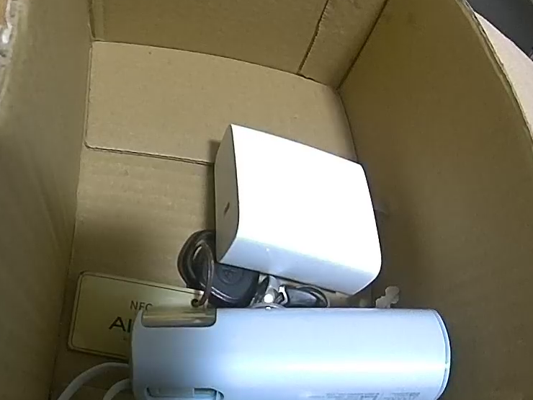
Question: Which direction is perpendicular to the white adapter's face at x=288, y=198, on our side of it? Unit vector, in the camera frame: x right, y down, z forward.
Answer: x=0.24, y=-0.56, z=-0.79

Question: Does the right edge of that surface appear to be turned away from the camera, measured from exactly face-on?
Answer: yes

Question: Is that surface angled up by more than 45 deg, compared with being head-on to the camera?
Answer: no

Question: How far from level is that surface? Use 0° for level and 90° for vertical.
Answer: 6 deg

